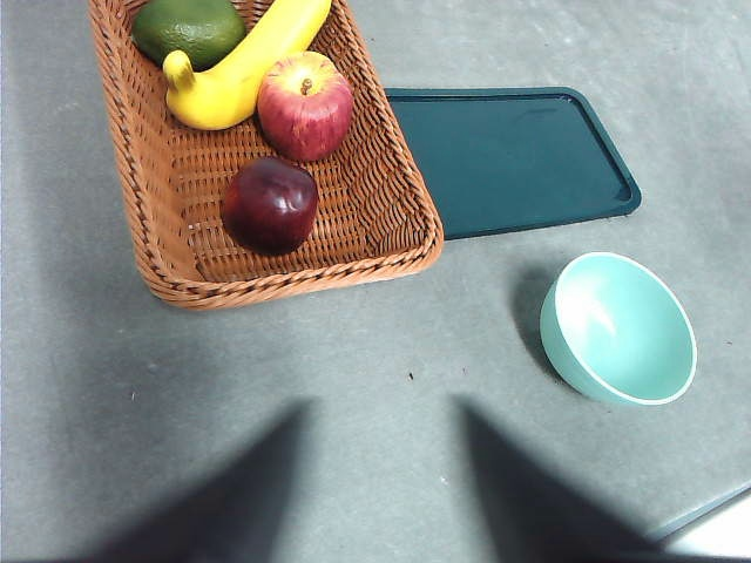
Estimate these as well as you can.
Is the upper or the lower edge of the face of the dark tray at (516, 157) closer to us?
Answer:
Lower.
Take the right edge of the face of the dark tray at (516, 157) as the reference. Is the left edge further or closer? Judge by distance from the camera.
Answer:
Closer.
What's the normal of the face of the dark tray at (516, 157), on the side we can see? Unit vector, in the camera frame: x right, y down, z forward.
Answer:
(0.29, -0.46, -0.84)
